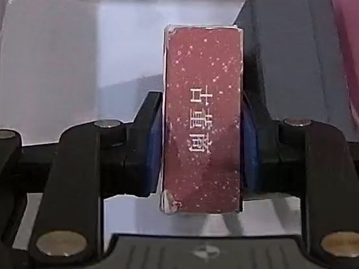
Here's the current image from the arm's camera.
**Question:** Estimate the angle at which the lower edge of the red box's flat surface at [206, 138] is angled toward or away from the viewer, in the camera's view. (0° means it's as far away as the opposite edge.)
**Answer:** 1° toward the viewer.

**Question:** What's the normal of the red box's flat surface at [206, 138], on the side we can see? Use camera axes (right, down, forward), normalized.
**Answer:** (-0.03, -0.03, -1.00)

